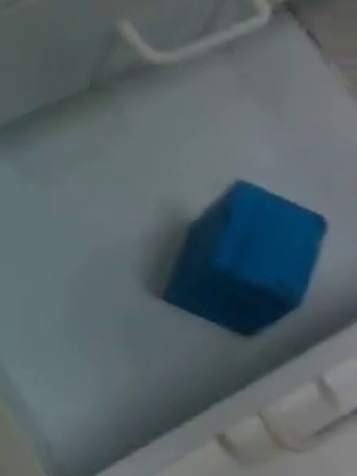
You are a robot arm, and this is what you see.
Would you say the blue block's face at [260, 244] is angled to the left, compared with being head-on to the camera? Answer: no
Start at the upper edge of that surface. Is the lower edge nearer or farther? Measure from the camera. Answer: nearer
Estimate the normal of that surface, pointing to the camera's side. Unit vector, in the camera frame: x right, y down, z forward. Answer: [0.32, -0.43, -0.84]
